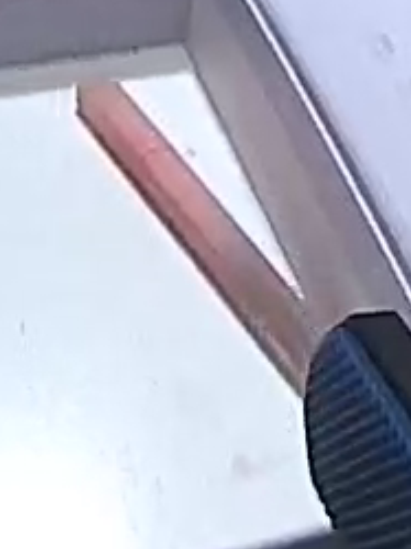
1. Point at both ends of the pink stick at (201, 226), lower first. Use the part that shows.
(315, 369) and (86, 83)
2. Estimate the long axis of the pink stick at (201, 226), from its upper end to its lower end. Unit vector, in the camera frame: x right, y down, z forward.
x=0.56, y=0.71, z=-0.42
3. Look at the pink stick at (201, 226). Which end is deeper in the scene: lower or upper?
upper
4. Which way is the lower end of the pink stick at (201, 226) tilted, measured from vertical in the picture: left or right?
right
